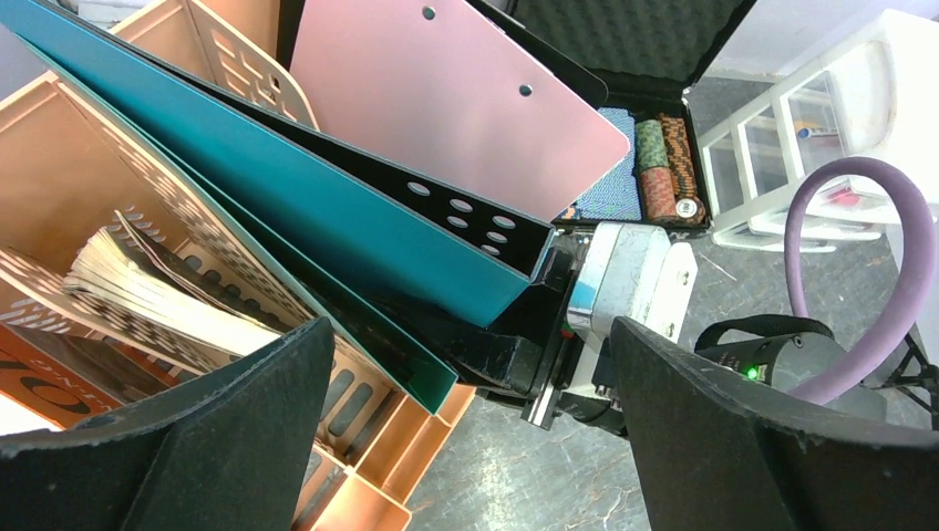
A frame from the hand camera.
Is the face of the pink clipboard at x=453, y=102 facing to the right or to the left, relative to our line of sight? left
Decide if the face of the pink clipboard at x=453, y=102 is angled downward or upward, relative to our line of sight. down
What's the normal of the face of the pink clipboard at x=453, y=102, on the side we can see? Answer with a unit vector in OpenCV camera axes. (-0.40, 0.68, -0.62)
